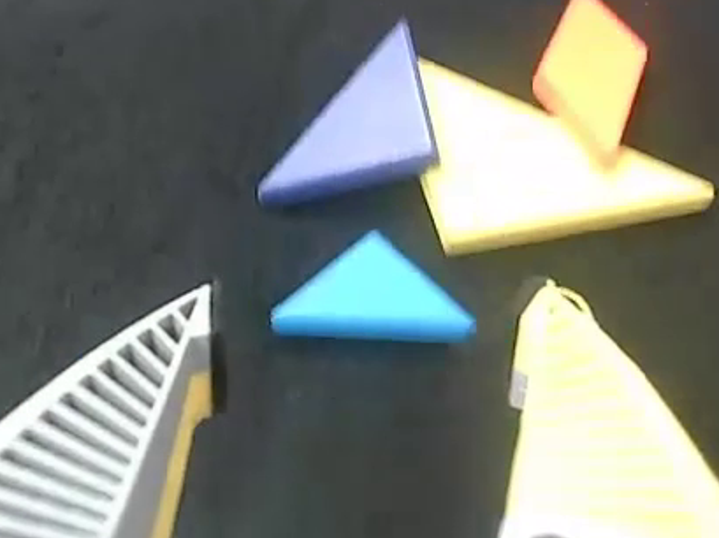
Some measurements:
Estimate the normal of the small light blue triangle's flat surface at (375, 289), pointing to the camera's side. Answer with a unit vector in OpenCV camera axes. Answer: (0.02, -0.42, -0.91)
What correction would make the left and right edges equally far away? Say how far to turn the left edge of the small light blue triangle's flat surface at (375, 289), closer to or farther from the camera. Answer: Turn it 2° farther from the camera
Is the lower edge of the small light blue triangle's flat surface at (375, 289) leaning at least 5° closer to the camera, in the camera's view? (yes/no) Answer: Yes
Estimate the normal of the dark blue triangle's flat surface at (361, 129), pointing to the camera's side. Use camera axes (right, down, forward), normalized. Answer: (-0.16, -0.38, -0.91)
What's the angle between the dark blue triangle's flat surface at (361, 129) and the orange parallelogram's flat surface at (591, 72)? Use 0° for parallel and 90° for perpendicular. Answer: 17°
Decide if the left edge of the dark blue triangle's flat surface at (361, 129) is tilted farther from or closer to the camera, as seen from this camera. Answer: Farther
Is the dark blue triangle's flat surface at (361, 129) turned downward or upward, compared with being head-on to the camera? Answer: Up
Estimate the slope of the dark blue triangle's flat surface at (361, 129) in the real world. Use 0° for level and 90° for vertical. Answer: 12°
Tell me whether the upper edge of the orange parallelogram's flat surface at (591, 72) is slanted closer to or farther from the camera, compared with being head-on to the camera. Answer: Farther
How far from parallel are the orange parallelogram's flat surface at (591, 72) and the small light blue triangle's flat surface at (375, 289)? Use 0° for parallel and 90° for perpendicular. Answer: 10°
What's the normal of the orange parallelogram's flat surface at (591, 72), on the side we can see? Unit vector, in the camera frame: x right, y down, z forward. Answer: (0.06, -0.57, -0.82)
